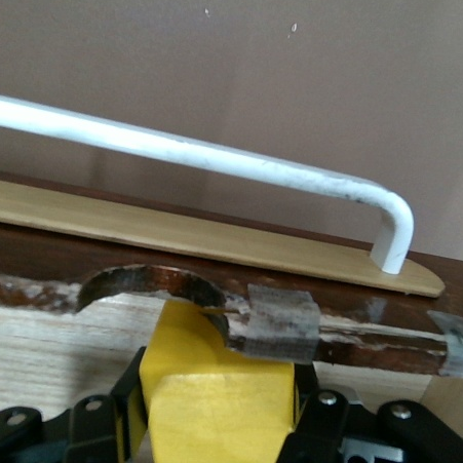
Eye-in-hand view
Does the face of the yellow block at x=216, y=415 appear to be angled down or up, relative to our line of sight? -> down
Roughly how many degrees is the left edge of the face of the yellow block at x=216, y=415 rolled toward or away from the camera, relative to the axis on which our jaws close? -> away by 1 degree
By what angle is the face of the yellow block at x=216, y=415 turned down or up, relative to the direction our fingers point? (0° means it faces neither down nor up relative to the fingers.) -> down by 5 degrees
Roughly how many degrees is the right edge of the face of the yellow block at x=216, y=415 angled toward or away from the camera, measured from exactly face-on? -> toward by 5 degrees
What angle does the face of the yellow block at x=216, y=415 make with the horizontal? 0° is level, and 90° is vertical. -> 12 degrees
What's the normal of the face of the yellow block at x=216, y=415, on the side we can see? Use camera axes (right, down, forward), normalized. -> [-0.04, 0.24, -0.97]
